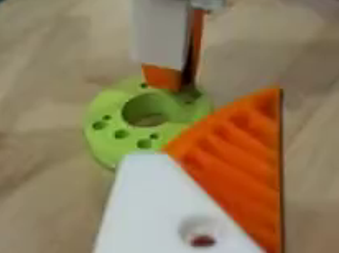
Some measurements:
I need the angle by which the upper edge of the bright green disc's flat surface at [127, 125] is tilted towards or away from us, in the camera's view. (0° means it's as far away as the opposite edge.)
50 degrees away
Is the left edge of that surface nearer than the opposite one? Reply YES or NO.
NO
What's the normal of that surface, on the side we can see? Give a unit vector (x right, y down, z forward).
[-0.13, -0.75, -0.65]
